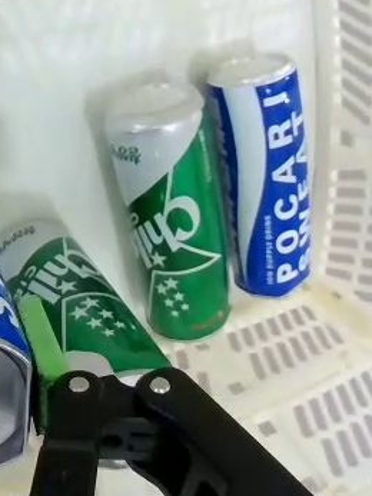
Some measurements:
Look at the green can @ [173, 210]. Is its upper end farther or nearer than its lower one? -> nearer
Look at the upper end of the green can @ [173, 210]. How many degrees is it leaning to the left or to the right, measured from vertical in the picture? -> left by 10°
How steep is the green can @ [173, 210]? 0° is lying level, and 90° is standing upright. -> 3°
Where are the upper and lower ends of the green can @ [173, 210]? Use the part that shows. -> [144, 83] and [192, 339]
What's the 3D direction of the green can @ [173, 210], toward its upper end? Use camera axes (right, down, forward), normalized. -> x=-0.15, y=-0.85, z=-0.51
